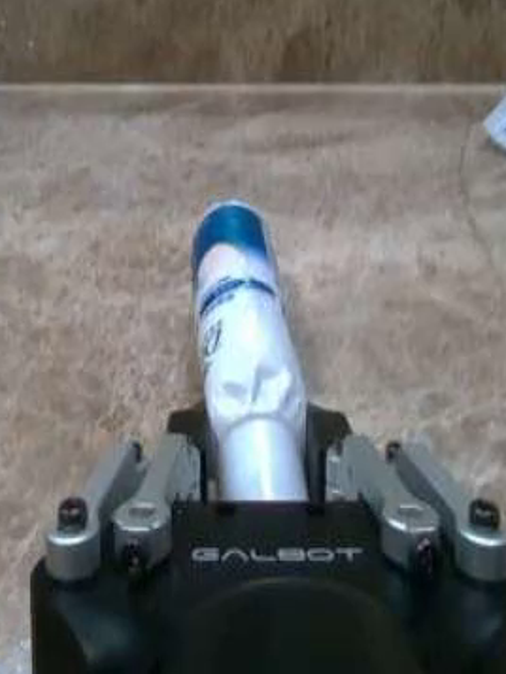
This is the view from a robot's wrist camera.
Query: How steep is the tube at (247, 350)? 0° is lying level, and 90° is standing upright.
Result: 64°
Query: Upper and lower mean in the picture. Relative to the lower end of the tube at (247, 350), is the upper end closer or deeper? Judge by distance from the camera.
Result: deeper
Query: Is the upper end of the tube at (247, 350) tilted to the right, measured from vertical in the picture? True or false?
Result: false
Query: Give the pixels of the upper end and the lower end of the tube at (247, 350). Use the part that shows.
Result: (225, 200) and (271, 509)
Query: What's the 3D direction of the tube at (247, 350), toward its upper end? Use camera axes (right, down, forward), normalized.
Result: x=-0.13, y=-0.62, z=0.77
